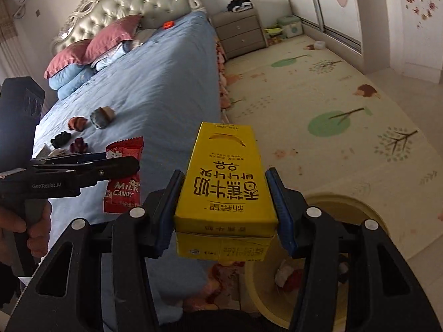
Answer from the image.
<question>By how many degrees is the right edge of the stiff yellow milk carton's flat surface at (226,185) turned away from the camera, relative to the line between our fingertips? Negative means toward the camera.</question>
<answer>4</answer>
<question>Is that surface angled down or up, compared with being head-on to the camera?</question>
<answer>Up.</answer>
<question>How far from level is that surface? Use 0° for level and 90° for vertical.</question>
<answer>28°.</answer>
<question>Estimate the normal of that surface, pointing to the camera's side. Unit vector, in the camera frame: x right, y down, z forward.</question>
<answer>(0.07, -0.81, -0.58)</answer>
